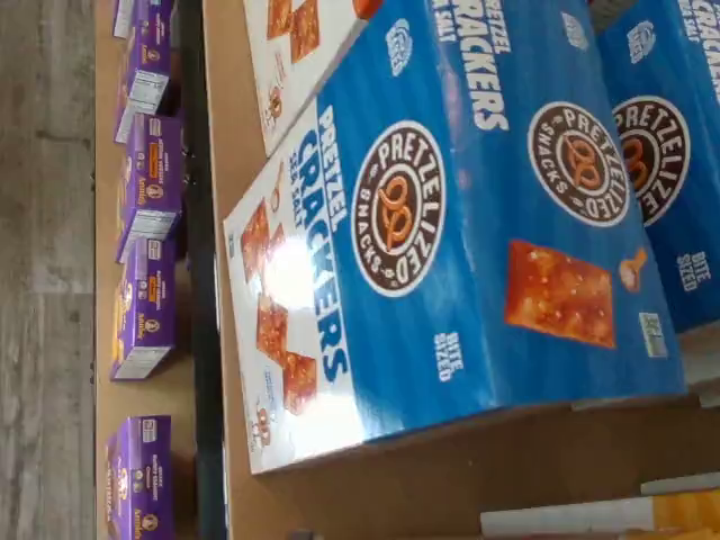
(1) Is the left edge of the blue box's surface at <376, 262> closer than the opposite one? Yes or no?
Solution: no
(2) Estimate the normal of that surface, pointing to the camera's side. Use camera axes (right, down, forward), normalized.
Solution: x=-0.88, y=-0.04, z=-0.48
